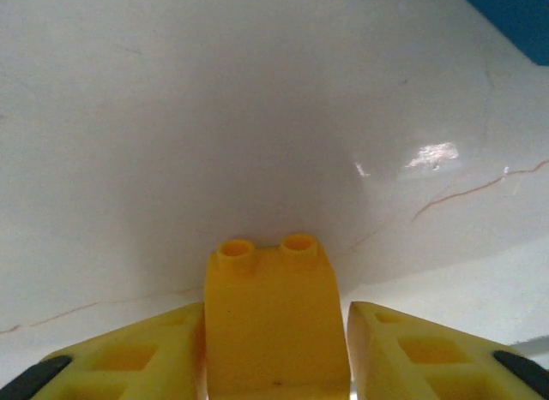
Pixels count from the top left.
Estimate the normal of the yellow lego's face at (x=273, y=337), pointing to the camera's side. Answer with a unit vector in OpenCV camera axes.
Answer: x=0.05, y=-0.39, z=-0.92
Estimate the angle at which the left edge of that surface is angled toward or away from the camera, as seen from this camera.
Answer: toward the camera by 3°
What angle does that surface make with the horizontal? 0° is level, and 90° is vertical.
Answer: 48°
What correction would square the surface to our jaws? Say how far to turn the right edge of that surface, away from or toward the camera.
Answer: turn it toward the camera by 4°
